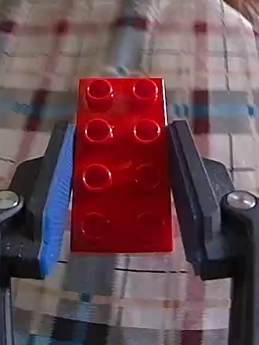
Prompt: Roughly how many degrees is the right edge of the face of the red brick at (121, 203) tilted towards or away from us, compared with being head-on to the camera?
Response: 4 degrees towards.

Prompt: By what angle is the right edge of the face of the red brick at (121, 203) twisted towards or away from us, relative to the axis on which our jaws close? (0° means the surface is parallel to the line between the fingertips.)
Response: 5 degrees towards.

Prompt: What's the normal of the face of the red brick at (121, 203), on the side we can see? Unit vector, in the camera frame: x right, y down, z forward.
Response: (-0.05, -0.09, -1.00)

